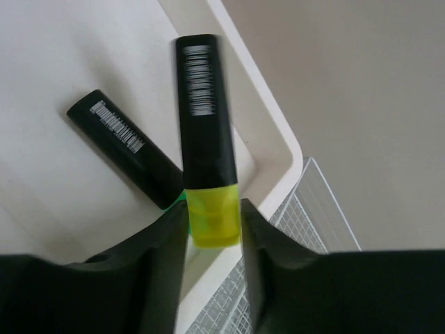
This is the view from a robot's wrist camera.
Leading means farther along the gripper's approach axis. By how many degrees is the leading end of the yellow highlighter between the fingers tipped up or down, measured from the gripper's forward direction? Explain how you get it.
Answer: Ends: upper <194, 35>; lower <218, 247>
Axis, lower to upper (right, down, forward): x=-0.11, y=-0.99, z=-0.11
Fingers: x=0.00, y=-0.76, z=0.65
Result: up by 47 deg
